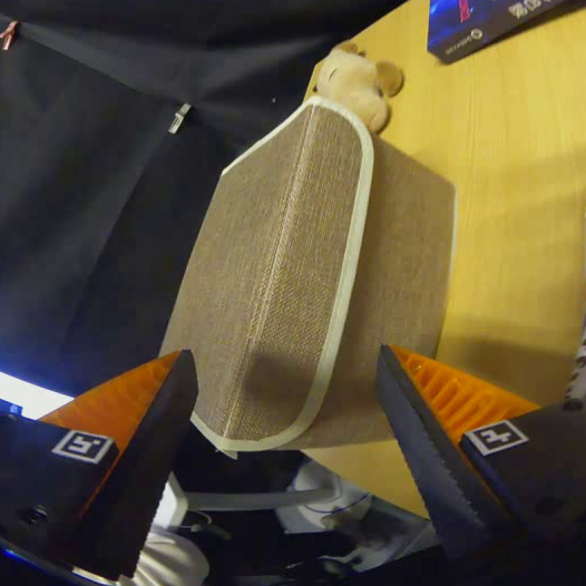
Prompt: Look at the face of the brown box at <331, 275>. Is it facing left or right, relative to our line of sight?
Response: Right

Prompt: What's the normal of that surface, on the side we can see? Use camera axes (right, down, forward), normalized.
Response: x=0.55, y=0.03, z=-0.83

